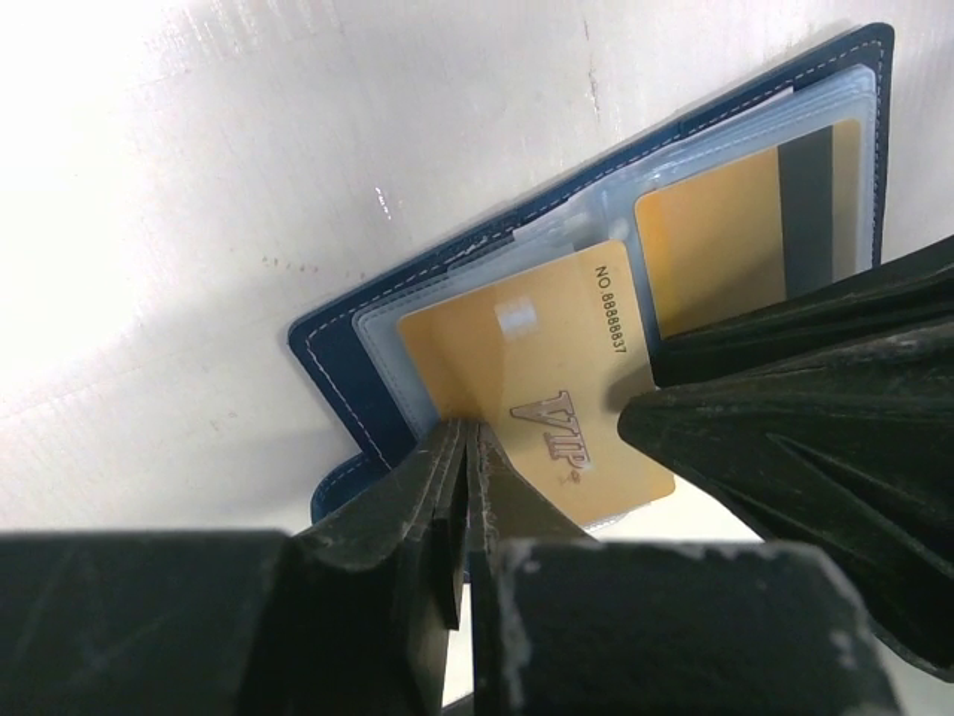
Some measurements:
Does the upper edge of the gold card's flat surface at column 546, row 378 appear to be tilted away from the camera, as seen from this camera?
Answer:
No.
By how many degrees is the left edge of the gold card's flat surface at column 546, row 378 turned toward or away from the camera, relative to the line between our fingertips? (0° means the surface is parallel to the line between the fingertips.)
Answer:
Toward the camera by 12°.
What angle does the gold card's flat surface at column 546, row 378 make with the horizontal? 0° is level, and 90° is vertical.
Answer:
9°.
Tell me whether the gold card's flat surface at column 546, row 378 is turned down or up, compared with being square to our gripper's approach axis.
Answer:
Up.
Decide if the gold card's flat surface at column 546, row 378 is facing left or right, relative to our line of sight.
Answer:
Right.
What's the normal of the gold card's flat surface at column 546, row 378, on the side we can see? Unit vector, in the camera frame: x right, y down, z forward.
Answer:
x=0.18, y=0.41, z=-0.89
